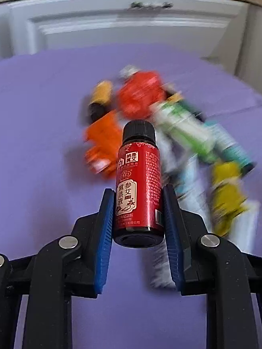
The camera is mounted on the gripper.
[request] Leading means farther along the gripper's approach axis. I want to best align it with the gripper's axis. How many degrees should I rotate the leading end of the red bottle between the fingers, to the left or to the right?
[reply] 0°
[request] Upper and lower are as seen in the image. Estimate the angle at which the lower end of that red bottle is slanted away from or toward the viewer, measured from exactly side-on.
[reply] toward by 35°
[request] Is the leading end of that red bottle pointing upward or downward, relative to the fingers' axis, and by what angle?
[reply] up by 31°
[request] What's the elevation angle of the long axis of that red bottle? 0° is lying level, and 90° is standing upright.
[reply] 7°
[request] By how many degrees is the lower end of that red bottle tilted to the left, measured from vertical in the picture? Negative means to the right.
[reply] 0
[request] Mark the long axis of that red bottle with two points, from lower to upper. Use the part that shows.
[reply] <138, 247> and <138, 120>
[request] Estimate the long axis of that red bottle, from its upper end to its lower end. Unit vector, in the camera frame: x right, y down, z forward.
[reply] (-0.02, 0.82, -0.57)
